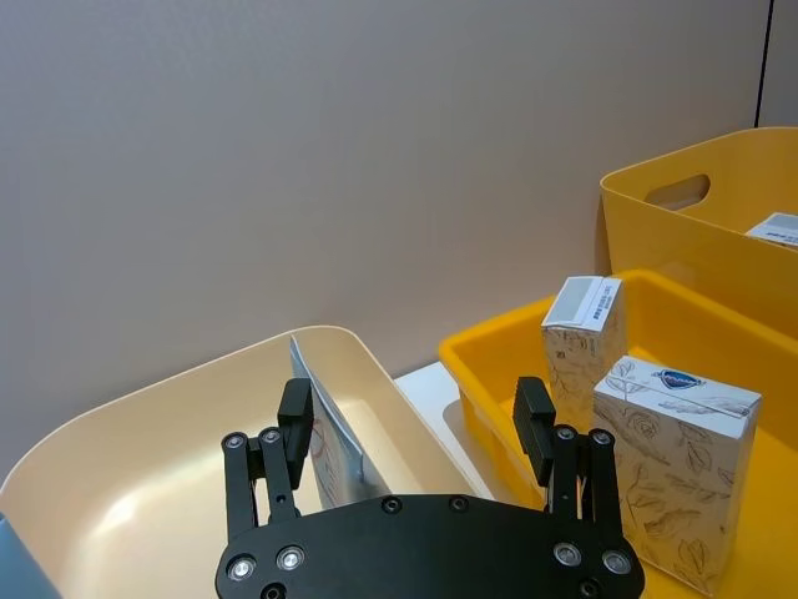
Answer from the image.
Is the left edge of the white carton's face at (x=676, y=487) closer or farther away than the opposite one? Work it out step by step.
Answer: Normal (right, down, forward): [-0.71, 0.40, -0.58]
Result: farther away
